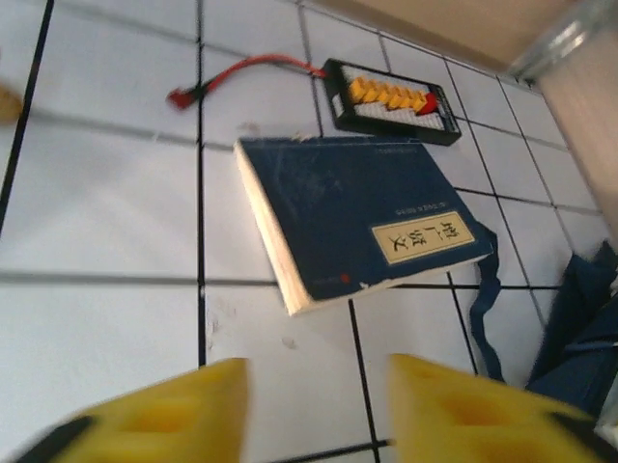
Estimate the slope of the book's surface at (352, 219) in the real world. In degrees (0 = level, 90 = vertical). 5 deg.
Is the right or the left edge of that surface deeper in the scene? Right.
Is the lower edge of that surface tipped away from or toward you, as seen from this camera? Toward.
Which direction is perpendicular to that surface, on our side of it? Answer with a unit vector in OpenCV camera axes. [0.40, -0.50, -0.77]
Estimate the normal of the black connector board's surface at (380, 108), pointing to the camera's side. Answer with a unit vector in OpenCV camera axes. [0.43, -0.39, -0.81]
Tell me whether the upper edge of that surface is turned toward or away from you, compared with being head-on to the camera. Away.
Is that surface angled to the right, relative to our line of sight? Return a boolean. True
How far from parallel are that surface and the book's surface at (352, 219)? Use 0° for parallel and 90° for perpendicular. 7 deg.
